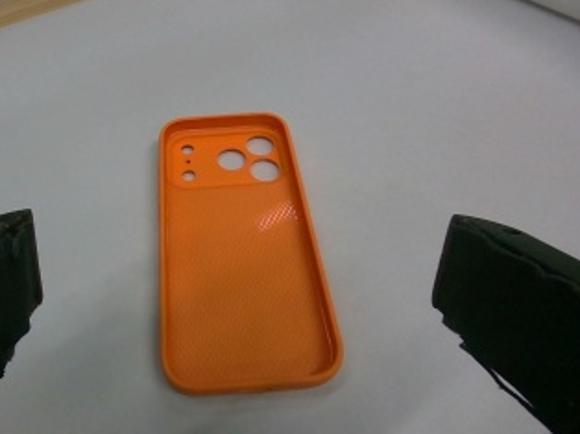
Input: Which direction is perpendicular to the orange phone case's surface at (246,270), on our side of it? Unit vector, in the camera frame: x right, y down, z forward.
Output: [0.16, -0.56, -0.81]
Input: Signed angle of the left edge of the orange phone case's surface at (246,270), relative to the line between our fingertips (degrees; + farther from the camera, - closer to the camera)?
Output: 1
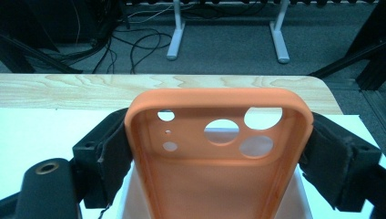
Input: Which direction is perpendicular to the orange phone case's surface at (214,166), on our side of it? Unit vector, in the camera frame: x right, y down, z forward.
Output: [-0.05, 0.47, -0.88]
